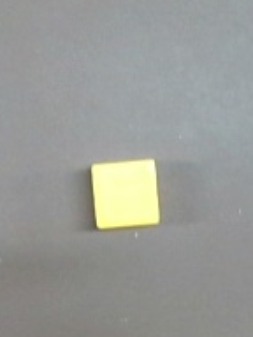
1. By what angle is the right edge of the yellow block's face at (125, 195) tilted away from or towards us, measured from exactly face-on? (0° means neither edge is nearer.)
0 degrees
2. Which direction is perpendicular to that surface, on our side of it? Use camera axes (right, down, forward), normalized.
[0.00, -0.03, -1.00]
